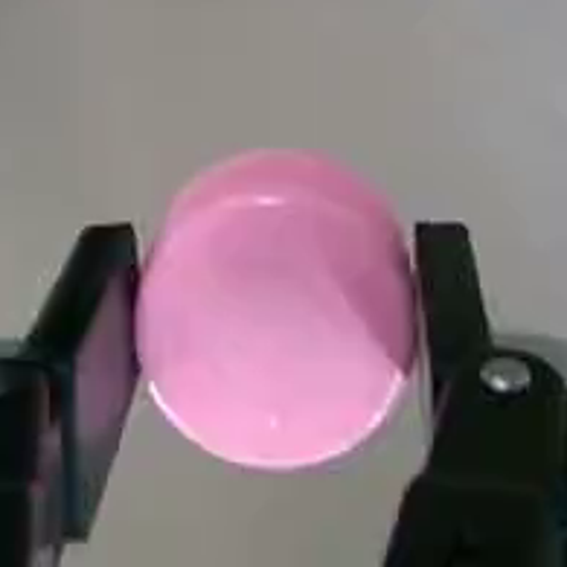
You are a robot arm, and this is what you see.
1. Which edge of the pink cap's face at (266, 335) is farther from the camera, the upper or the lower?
lower
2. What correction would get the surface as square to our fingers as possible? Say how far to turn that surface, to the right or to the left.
turn it 3 degrees left
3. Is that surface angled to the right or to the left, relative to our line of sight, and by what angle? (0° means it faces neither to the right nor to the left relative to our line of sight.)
1 degree left
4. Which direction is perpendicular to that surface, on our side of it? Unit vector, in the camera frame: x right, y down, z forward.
[-0.01, 0.34, -0.94]
